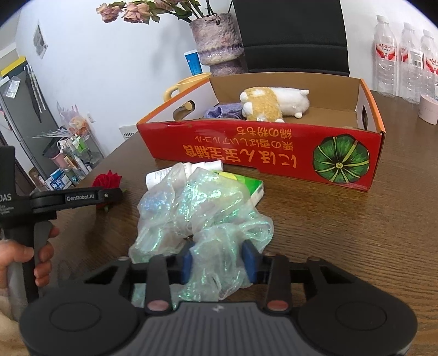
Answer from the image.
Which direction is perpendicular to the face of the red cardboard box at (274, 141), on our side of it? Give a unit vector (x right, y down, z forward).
x=-0.47, y=0.68, z=-0.57
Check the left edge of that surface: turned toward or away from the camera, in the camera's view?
Away.
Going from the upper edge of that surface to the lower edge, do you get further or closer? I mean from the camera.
Further.
